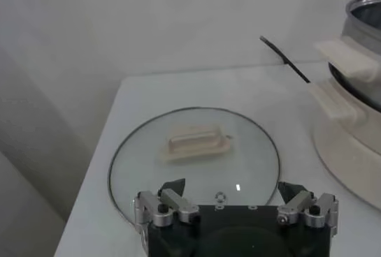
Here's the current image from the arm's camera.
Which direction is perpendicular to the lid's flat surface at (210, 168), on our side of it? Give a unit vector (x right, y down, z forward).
(-0.11, -0.75, -0.66)
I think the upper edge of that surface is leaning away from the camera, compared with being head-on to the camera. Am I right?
Yep
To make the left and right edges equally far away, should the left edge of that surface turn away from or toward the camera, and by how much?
Turn it 4 degrees toward the camera
